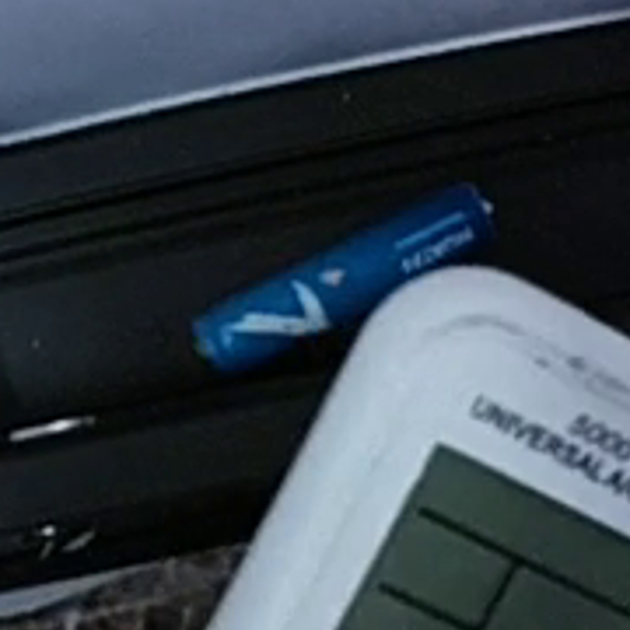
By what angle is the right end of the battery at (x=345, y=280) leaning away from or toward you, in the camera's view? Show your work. Ends: right (x=489, y=204); left (x=201, y=356)
Axis, left to right (right, down, forward): x=0.88, y=-0.46, z=0.12
Result: away by 9 deg
